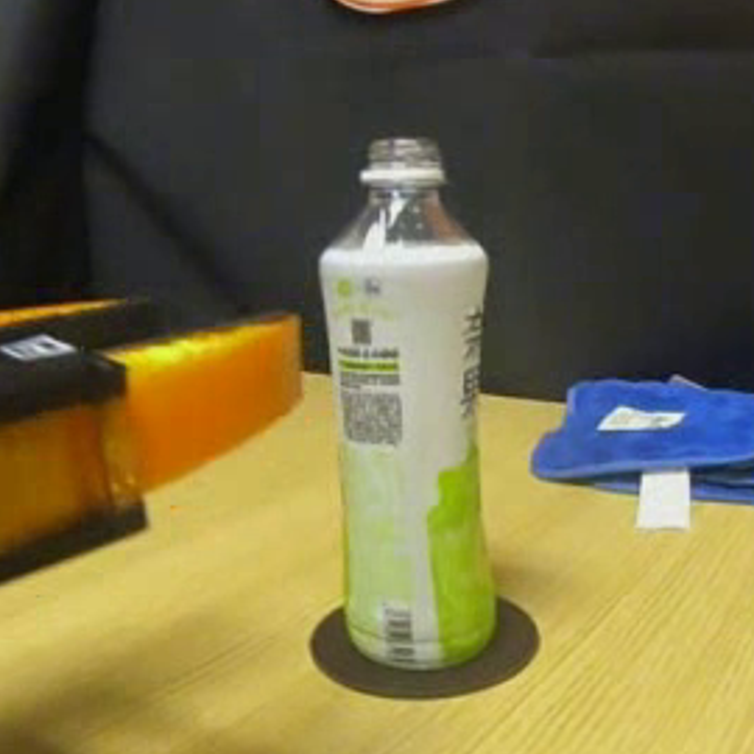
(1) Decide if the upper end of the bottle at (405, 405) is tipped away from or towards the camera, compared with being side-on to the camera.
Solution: Towards
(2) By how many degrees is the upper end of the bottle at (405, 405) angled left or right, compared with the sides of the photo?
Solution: Left by 2°
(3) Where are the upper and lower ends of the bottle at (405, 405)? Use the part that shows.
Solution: (404, 138) and (422, 672)
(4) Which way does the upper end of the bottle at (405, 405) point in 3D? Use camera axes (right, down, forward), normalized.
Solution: (-0.03, -0.97, -0.23)
